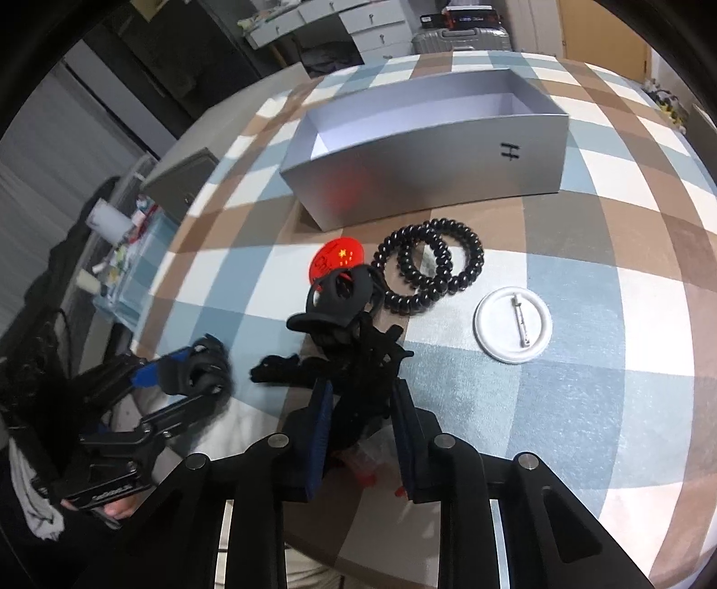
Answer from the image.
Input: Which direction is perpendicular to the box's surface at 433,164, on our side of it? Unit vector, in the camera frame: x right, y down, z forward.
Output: [-0.03, 0.87, -0.49]
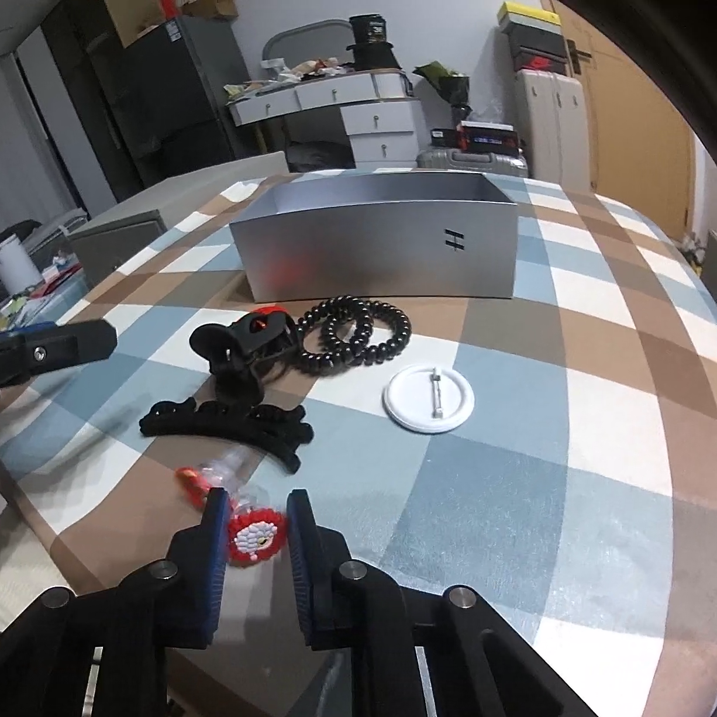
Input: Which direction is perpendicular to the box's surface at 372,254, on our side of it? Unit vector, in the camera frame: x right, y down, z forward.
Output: [-0.11, 0.64, -0.76]
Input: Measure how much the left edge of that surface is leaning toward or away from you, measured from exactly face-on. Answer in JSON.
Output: {"direction": "away", "degrees": 3}
